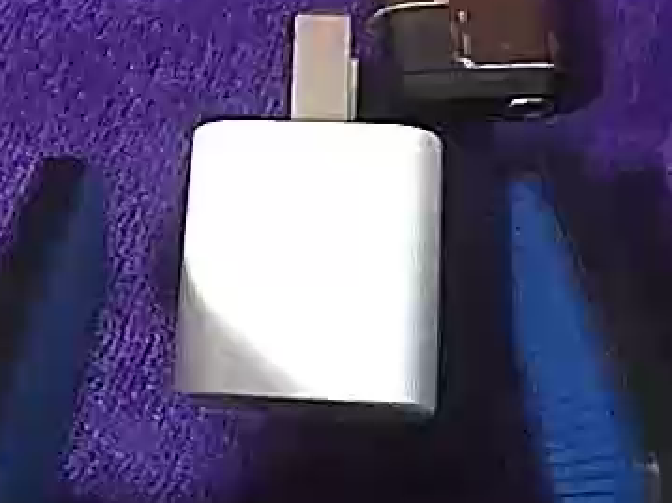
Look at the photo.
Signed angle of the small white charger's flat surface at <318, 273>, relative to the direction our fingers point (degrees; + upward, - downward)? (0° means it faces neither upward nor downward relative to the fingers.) 39
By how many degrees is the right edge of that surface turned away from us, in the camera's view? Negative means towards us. -7
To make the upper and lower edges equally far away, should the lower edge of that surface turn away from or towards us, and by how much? turn it away from us by 6°
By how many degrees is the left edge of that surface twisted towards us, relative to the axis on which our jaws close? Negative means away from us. -7
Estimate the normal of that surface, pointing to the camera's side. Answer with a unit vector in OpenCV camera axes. x=-0.10, y=-0.11, z=-0.99
